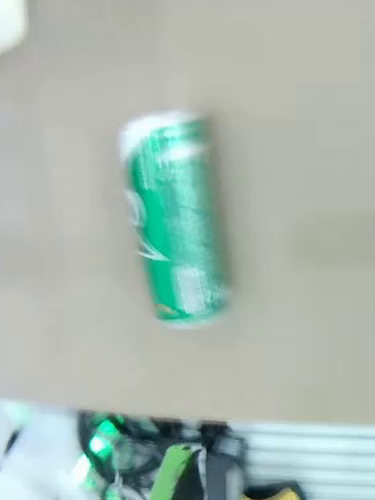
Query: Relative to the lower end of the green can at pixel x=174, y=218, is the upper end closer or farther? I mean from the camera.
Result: closer
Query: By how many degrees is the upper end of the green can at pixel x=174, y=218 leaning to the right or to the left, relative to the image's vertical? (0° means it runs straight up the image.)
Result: to the left by 11 degrees
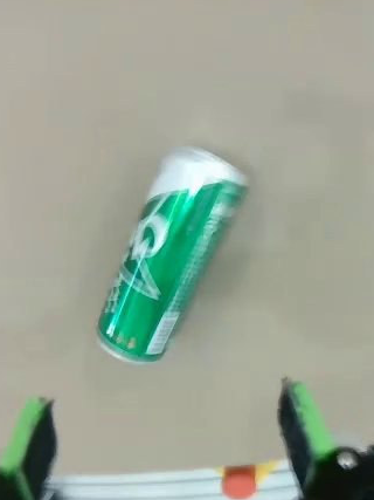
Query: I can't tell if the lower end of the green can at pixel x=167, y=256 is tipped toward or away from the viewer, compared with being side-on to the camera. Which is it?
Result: away from the viewer
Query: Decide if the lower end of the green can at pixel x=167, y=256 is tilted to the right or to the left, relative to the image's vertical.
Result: to the left
